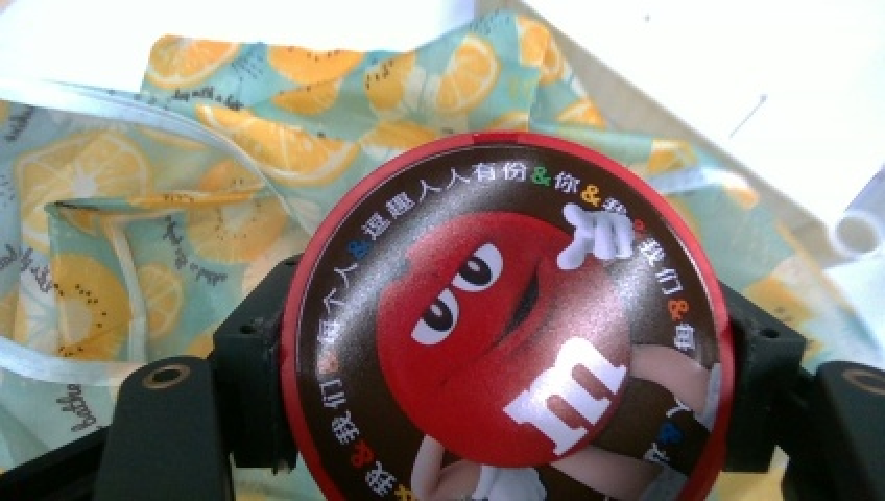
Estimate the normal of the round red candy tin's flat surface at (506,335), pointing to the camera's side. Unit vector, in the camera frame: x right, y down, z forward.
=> [-0.04, -0.11, -0.99]
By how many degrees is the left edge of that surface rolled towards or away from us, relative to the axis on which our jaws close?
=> 2° away
